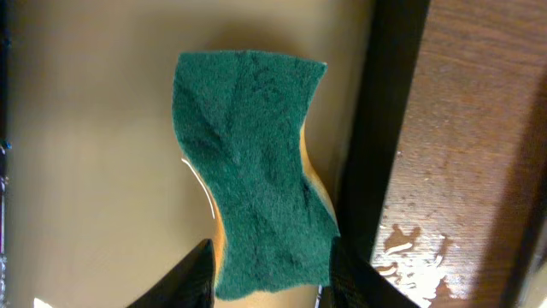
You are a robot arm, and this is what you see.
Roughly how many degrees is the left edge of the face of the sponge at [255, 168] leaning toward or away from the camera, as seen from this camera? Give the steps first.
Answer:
Normal (right, down, forward): [0.14, 0.15, -0.98]
Result: 4 degrees toward
